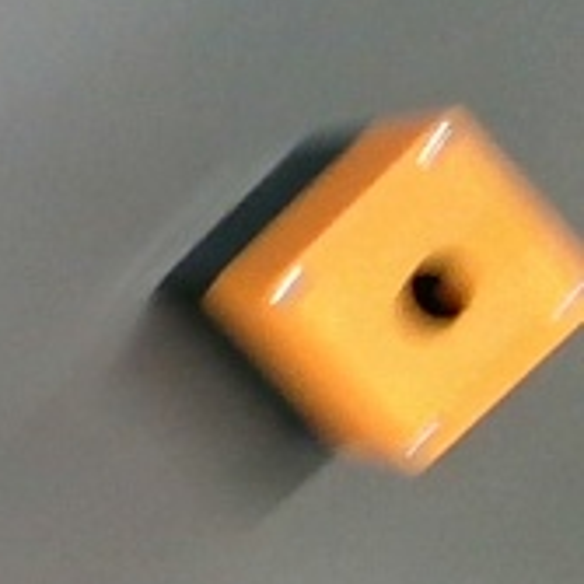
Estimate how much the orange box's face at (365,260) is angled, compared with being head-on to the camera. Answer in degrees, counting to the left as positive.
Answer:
-34
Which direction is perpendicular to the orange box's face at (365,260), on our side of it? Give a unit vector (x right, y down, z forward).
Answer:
[0.52, 0.04, -0.85]
